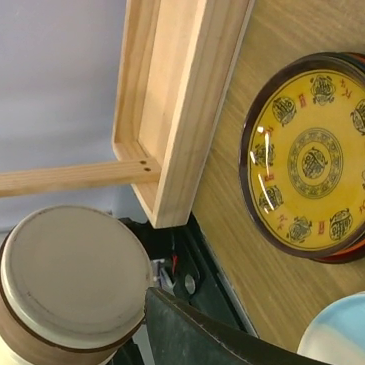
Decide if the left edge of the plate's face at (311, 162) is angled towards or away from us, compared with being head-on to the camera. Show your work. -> Normal (right, down, forward): x=-0.89, y=0.08, z=-0.45
Result: away
